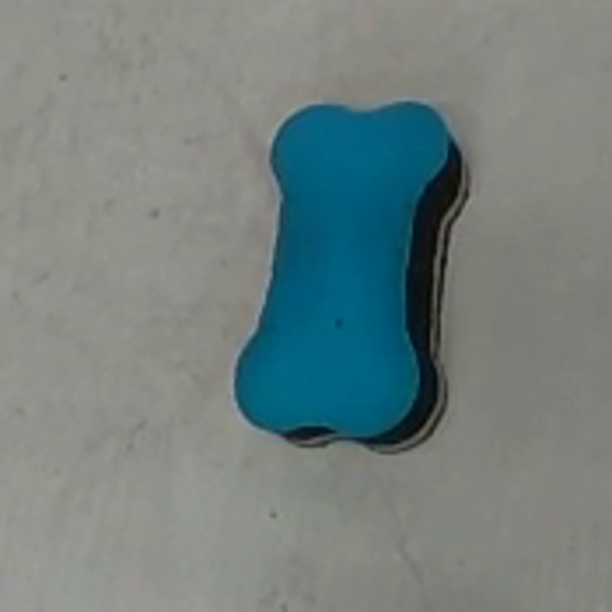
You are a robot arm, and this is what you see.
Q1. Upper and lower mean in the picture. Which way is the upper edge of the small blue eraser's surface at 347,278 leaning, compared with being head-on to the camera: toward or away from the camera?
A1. away

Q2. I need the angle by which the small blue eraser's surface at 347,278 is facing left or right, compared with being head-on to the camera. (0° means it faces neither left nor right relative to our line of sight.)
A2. 16° left

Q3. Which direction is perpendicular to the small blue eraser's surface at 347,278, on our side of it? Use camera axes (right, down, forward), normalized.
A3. (-0.29, -0.31, -0.90)

